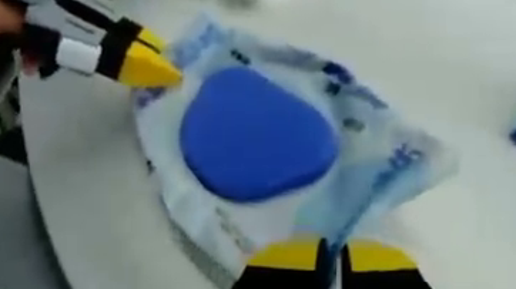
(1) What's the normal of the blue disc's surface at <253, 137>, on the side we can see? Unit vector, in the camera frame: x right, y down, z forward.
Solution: [-0.35, -0.53, -0.77]
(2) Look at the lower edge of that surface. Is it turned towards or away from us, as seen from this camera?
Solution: Towards
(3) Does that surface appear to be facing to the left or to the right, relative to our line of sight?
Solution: Left
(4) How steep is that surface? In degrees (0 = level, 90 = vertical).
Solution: 8°
